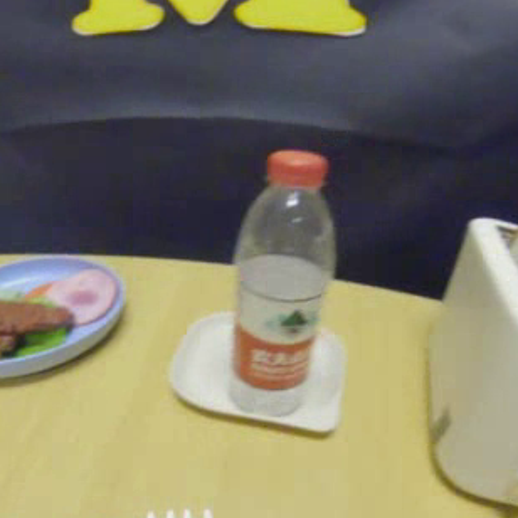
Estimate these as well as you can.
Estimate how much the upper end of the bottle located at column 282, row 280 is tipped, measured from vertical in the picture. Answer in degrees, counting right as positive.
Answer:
7
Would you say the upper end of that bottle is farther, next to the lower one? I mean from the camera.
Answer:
no
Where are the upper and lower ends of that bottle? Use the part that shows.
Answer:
column 297, row 150 and column 263, row 414
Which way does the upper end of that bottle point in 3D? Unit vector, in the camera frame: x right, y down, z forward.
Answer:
[0.09, -0.93, -0.35]
